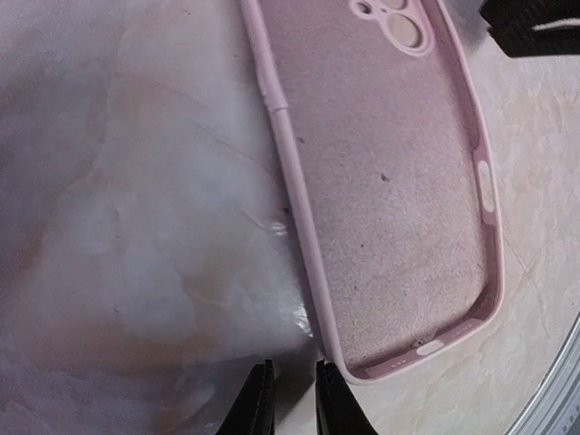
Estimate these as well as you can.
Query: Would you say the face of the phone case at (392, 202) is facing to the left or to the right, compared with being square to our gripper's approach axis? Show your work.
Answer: Normal (right, down, forward): [0.24, 0.06, -0.97]
Fingers: [0.00, -0.44, 0.90]
Result: Right
